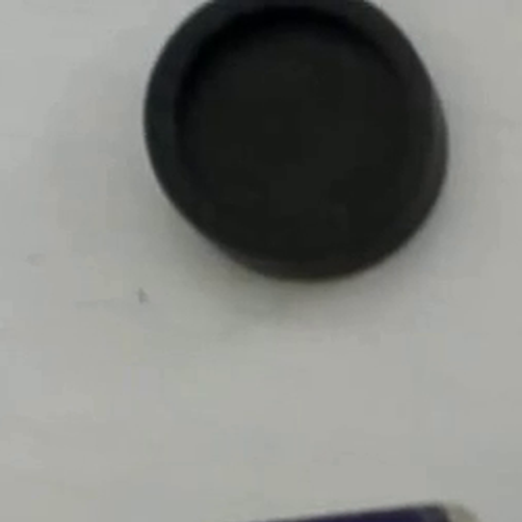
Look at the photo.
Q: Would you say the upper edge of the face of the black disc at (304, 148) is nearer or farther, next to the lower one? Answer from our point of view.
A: Farther.
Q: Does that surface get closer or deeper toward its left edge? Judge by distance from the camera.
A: Deeper.
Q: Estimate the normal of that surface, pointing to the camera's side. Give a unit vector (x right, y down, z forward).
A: [-0.25, -0.36, -0.90]
